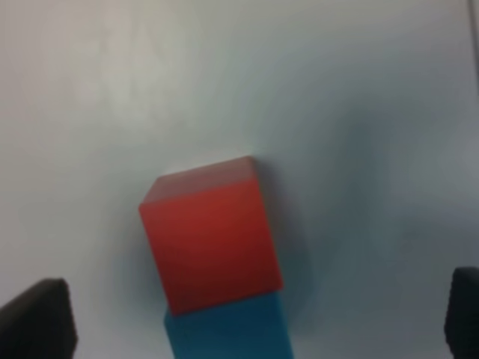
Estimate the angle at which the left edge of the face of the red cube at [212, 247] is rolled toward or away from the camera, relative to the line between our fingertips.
3° toward.
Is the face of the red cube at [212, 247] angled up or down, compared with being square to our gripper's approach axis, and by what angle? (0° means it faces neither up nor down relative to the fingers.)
11° up.
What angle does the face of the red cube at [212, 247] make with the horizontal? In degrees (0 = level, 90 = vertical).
1°.
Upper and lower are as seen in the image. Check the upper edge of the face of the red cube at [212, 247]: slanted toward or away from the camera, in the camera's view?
Toward.
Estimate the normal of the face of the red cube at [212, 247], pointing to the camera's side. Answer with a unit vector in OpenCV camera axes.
x=0.09, y=0.19, z=-0.98
